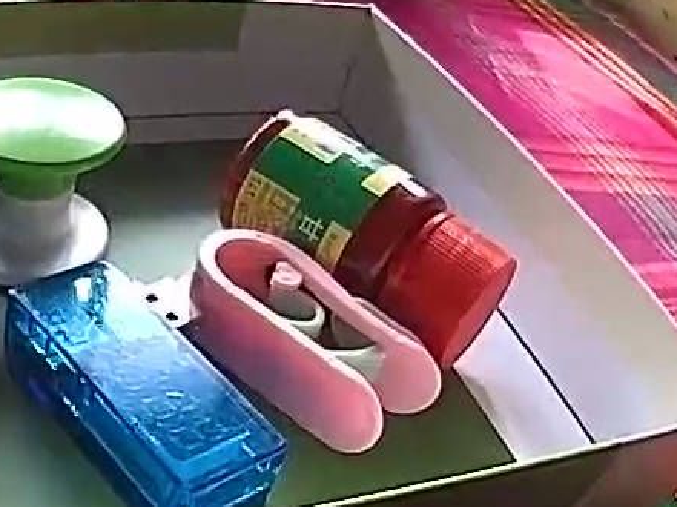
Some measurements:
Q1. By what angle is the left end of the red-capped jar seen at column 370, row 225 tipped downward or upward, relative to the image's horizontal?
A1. upward by 36 degrees

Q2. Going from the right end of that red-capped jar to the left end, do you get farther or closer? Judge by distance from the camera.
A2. farther

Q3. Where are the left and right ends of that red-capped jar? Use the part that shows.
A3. column 246, row 138 and column 490, row 317

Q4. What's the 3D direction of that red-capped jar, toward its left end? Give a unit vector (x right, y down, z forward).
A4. x=-0.78, y=-0.58, z=0.24

